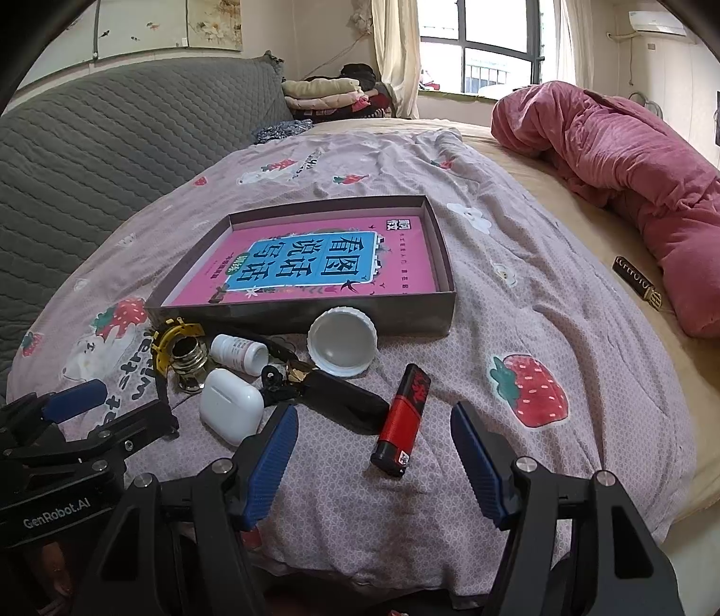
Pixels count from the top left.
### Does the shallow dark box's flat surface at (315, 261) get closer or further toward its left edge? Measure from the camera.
Further

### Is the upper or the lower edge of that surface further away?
The upper edge

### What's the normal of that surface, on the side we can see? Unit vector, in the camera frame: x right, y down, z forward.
[-0.10, -0.76, -0.64]

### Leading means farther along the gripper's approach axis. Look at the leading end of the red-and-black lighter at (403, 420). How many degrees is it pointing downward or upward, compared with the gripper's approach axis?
Upward by 25°

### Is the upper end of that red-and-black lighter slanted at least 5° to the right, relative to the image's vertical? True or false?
True

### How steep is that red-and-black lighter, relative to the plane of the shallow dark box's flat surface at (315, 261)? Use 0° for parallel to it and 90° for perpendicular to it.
6°

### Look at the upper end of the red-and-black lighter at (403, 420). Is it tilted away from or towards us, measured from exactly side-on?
Away from us

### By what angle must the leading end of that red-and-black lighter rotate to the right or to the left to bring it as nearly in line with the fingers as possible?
Turn it to the left by 19°

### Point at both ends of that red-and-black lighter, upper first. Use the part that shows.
(419, 365) and (385, 475)

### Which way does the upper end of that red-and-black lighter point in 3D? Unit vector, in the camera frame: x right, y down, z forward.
[0.34, -0.55, 0.76]

